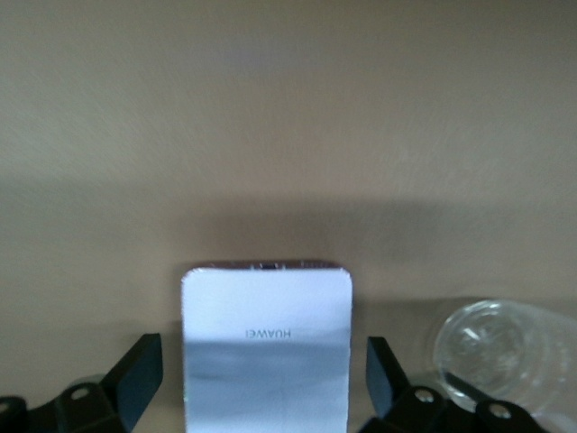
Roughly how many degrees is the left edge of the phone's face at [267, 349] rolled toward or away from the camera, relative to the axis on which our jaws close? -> 5 degrees toward the camera
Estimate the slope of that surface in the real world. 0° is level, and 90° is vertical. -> 2 degrees
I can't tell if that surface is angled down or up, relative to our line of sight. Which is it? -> down
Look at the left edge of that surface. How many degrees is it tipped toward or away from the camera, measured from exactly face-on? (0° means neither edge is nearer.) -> 2 degrees toward the camera
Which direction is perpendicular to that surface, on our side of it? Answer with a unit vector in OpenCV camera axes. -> (0.08, 0.08, -0.99)
